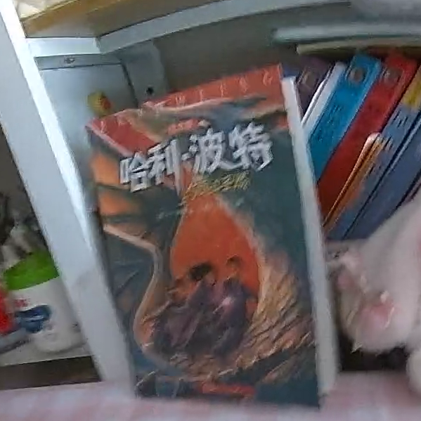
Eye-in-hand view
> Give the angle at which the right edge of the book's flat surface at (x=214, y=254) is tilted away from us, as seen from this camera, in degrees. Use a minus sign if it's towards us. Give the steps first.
Normal (right, down, forward): x=-0.51, y=0.05, z=-0.86
Result: -31
